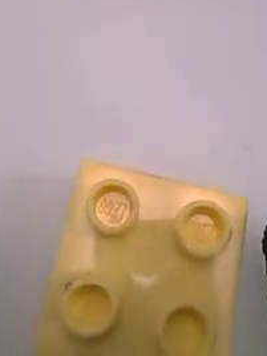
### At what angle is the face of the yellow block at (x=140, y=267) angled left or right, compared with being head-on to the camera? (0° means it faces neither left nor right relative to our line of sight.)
3° right.

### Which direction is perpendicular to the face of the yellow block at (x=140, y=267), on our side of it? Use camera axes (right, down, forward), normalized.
(0.04, -0.22, -0.97)

